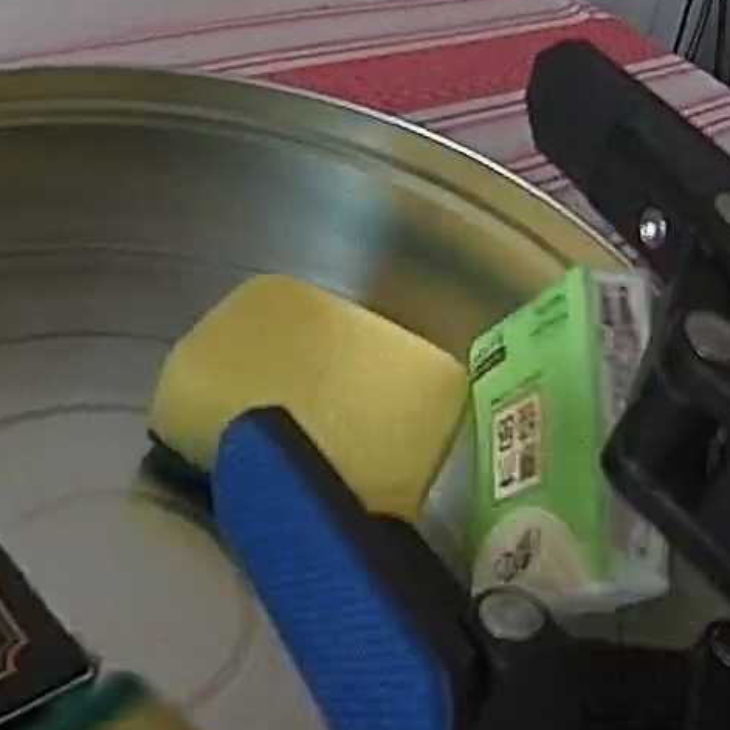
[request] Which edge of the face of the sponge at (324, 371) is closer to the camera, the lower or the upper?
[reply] lower
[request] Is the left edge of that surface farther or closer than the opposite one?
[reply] closer
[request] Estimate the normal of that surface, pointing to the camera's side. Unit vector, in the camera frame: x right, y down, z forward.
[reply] (0.26, -0.66, -0.70)
